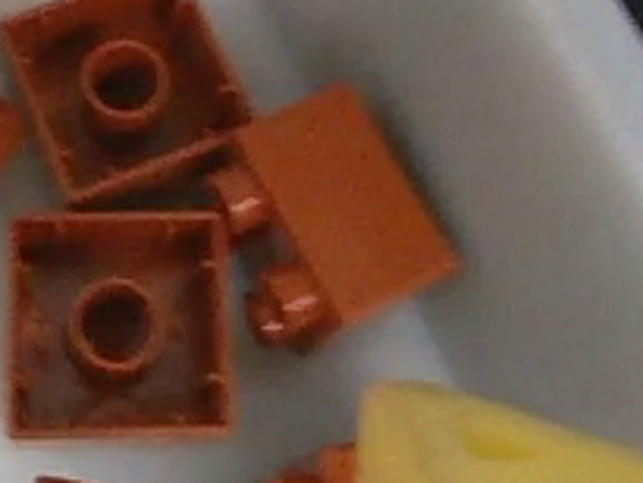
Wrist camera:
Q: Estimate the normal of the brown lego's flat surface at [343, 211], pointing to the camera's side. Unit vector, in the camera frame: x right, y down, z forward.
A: [0.17, -0.26, -0.95]
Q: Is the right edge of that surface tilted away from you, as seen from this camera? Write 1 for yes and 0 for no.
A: 1
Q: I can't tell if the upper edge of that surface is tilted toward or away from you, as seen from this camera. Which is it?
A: away
